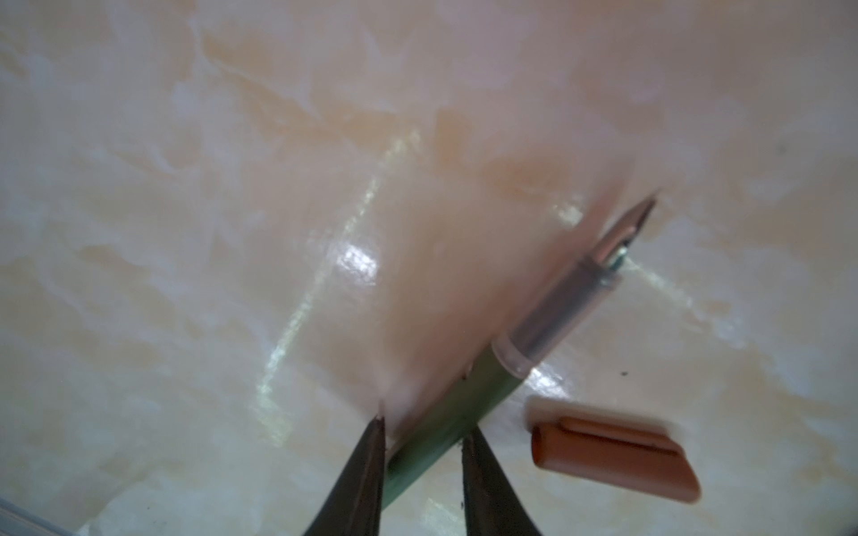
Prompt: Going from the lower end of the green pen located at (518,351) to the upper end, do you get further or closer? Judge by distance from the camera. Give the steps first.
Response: Ends: upper (665,201); lower (376,496)
Axis, lower to upper (right, down, forward): [0.58, -0.74, -0.34]
Result: closer

